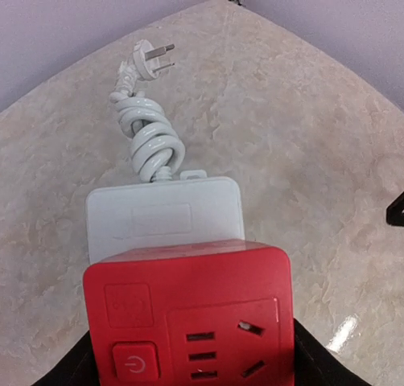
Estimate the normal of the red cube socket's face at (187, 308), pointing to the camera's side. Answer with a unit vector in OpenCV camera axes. x=0.08, y=-0.13, z=-0.99
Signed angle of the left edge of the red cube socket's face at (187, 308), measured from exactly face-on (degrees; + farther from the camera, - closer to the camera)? -2
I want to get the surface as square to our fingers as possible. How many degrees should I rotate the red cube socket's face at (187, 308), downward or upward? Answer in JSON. {"turn": "down", "degrees": 33}
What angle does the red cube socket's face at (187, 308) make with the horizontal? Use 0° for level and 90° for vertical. 19 degrees
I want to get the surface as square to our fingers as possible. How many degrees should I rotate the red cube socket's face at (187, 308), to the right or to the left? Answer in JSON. {"turn": "left", "degrees": 4}
